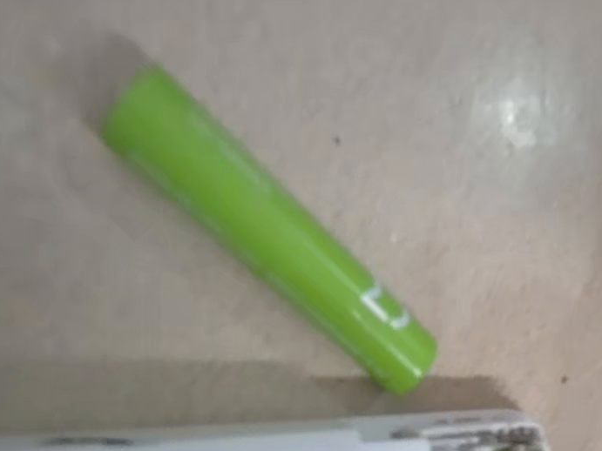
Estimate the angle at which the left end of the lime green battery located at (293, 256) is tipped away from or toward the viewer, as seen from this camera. Toward by 3 degrees
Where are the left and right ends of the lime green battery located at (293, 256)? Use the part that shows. (120, 95) and (423, 377)
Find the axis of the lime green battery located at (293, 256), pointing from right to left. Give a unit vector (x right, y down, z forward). [-0.74, -0.67, -0.03]
